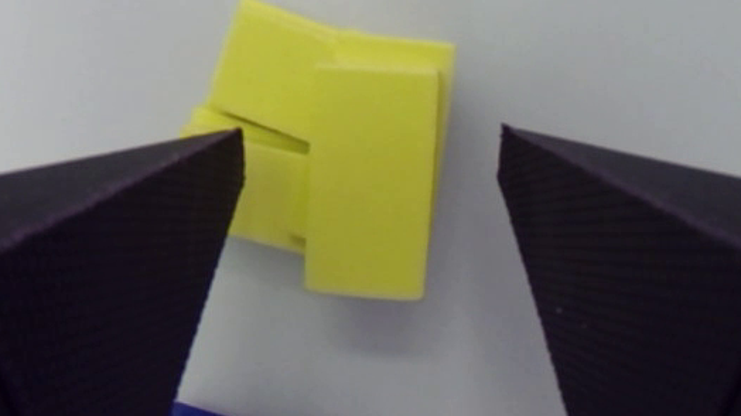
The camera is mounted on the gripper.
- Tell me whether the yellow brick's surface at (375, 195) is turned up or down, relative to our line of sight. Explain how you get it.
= Normal (right, down, forward): x=-0.10, y=0.28, z=-0.95
Result: Down.
